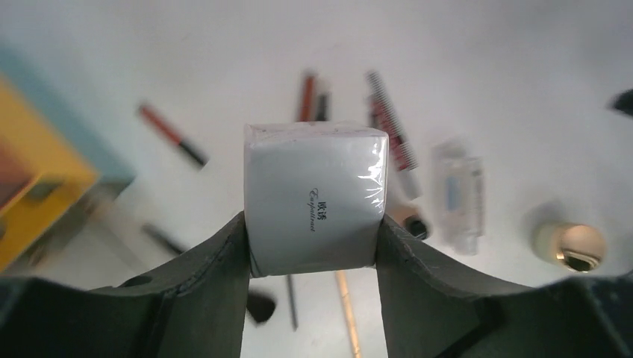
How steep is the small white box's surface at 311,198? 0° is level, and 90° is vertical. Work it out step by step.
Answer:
Normal (right, down, forward): (0.11, 0.28, -0.95)
Up: (0.03, -0.01, -1.00)
Result: 17 degrees
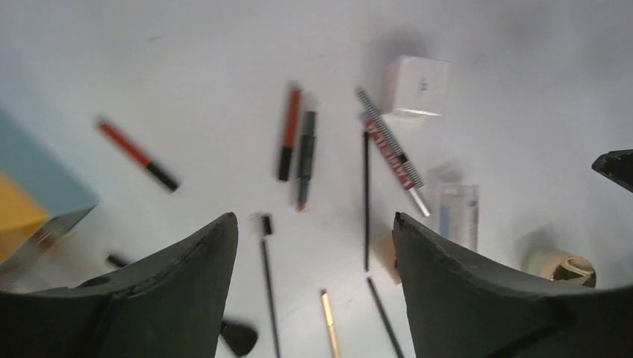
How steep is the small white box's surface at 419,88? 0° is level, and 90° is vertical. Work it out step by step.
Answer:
Normal (right, down, forward): (0.08, 0.08, -0.99)
Up: (0.08, 0.08, -0.99)
Result: 1 degree
